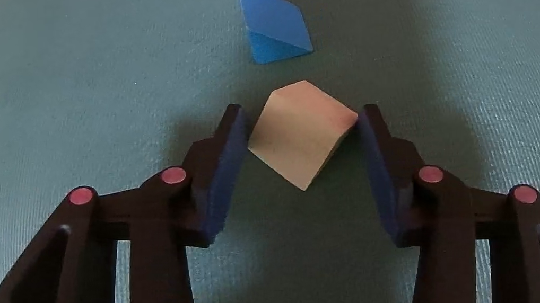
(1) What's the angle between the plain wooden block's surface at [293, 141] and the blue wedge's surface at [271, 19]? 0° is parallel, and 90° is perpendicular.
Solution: 80°
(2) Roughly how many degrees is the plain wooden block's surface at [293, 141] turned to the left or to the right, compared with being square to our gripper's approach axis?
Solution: left by 25°
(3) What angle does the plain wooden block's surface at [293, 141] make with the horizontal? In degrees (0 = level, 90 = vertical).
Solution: 42°
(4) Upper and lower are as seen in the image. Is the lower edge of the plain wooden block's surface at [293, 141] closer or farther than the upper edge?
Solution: farther
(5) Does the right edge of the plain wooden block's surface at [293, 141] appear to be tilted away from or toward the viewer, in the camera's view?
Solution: toward
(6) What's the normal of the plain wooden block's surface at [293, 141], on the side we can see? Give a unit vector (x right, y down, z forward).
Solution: x=-0.49, y=0.29, z=-0.82
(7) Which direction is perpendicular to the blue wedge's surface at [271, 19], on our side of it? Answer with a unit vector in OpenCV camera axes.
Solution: x=0.61, y=-0.37, z=-0.70
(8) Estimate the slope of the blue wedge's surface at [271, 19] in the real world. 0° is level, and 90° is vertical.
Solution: 45°
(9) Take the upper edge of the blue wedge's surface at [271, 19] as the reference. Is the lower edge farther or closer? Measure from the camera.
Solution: closer
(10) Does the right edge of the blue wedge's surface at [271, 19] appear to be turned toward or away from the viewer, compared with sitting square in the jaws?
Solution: away
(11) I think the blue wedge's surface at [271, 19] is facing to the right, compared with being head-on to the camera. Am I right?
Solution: yep
